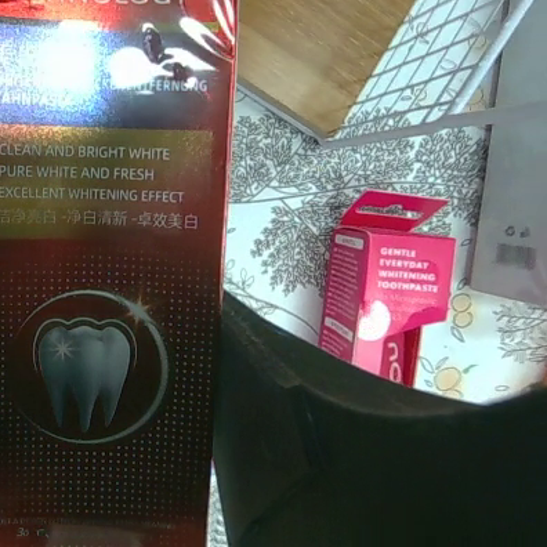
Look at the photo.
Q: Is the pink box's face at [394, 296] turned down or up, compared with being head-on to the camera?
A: Down
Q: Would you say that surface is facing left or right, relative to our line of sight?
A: Right
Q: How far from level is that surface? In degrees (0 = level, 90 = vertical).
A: 3 degrees
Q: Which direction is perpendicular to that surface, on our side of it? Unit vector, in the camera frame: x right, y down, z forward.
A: (0.34, 0.14, -0.93)
